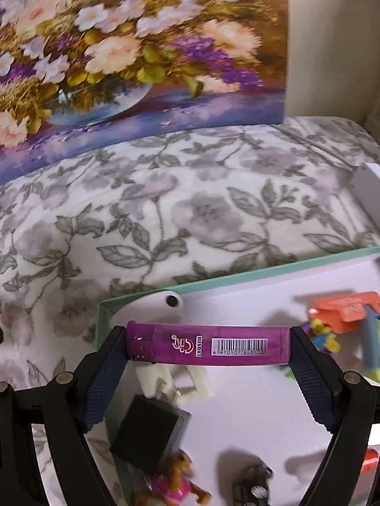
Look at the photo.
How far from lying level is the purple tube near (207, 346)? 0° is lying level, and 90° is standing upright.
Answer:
3 deg
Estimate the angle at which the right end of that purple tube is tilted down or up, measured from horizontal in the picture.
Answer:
Down by 2 deg
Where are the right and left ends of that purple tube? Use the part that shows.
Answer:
(289, 345) and (125, 341)
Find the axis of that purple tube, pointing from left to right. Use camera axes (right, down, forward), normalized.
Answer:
[1.00, 0.03, -0.07]
